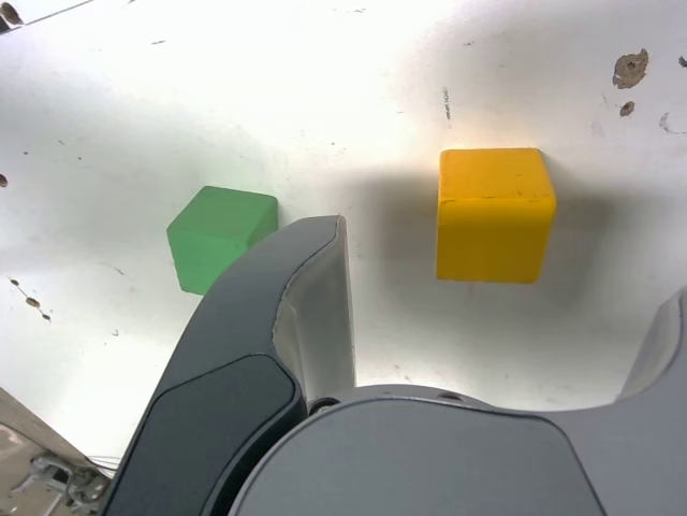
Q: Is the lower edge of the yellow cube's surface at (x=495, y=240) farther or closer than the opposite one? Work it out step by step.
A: Normal (right, down, forward): x=-0.19, y=0.62, z=-0.76
Result: farther
